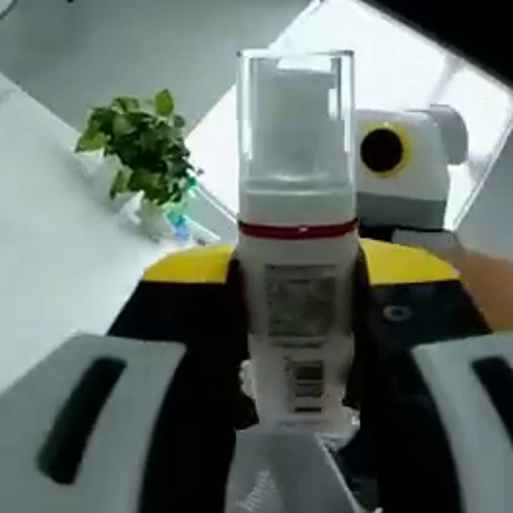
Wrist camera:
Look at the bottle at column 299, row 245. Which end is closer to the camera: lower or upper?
Upper.
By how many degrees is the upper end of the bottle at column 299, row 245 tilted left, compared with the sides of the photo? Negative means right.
0
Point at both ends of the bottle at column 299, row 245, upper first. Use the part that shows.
column 299, row 51 and column 300, row 433
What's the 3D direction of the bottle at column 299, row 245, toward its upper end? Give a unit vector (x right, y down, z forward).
[-0.02, -0.90, -0.44]
